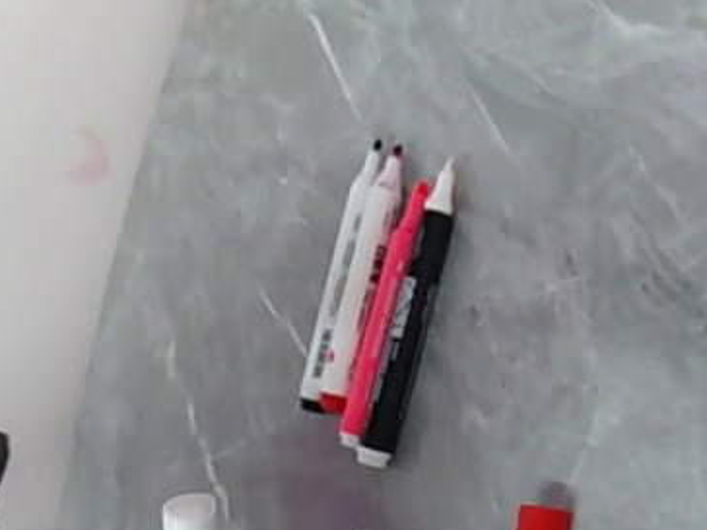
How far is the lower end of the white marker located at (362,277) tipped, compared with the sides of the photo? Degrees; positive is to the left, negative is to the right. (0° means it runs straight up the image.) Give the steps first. Ends: lower (326,411); upper (399,146)
Result: 15
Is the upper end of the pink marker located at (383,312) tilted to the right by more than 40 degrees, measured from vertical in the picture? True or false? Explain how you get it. Ends: upper (420,180); lower (346,446)
Result: False
